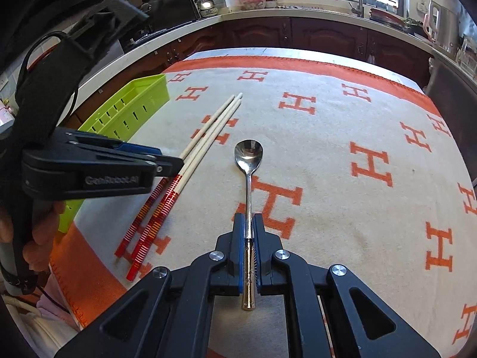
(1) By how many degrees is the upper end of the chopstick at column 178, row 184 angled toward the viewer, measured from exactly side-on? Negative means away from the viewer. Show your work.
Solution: Ends: upper column 242, row 94; lower column 127, row 279
Axis, lower to upper (right, down, forward): (0.38, -0.79, 0.48)
Result: -27
